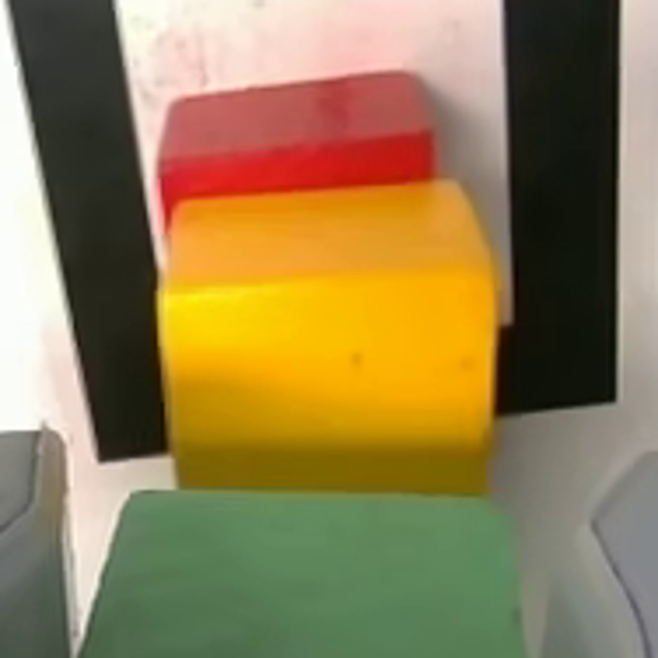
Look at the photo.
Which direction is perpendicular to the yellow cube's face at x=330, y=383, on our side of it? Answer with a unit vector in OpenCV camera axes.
(0.00, 0.32, -0.95)
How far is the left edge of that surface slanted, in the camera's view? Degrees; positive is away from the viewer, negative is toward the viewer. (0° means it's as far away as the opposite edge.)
0
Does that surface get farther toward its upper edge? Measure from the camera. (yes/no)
no
